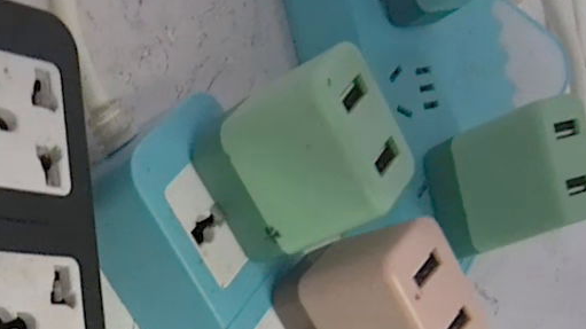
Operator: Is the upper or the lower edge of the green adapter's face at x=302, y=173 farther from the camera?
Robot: lower
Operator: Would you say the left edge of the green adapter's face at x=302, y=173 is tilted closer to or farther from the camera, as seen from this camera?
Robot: farther
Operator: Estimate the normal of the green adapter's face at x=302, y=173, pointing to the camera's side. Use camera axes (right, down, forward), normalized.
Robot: [-0.41, 0.44, -0.80]
